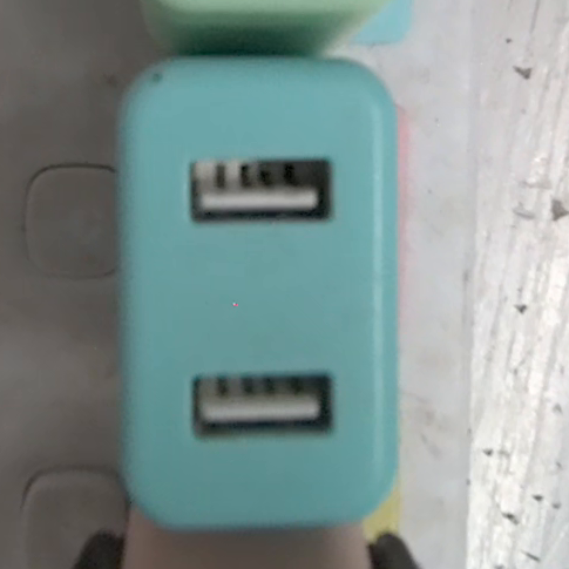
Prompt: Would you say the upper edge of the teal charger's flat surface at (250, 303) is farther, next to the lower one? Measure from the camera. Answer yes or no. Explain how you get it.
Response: Normal (right, down, forward): (0.11, 0.21, -0.97)
Result: No

